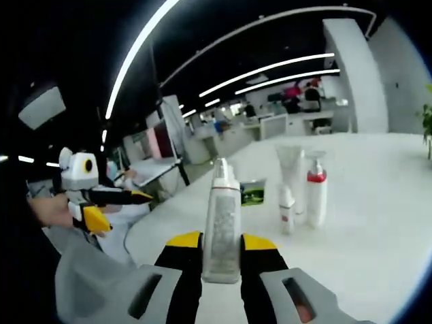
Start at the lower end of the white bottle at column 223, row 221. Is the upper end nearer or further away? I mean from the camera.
Further away
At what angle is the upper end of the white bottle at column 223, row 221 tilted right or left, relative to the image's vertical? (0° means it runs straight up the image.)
4 degrees right
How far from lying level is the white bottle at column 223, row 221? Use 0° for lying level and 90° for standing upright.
23 degrees
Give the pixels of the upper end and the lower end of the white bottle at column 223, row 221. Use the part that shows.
column 226, row 159 and column 218, row 282
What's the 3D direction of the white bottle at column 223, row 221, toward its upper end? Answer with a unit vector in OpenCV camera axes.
[0.09, -0.66, 0.74]
